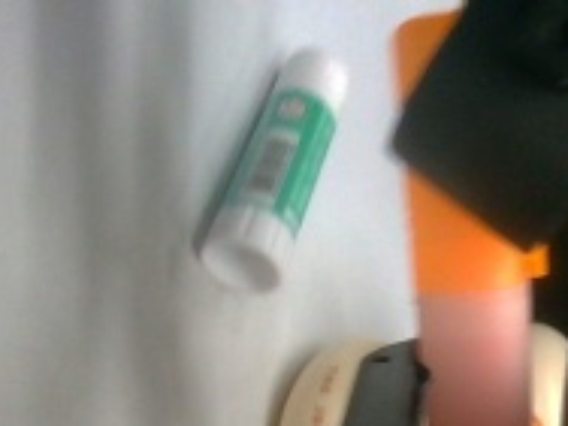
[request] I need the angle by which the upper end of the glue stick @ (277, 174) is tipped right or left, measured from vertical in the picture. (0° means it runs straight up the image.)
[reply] Right by 21 degrees.
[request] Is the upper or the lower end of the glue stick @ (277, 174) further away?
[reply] Upper.
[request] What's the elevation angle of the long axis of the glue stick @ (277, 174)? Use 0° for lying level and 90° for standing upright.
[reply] 0 degrees.
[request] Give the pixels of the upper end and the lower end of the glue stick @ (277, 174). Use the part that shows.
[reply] (322, 53) and (234, 288)
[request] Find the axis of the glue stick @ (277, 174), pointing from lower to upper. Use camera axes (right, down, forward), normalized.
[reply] [0.27, -0.72, 0.64]
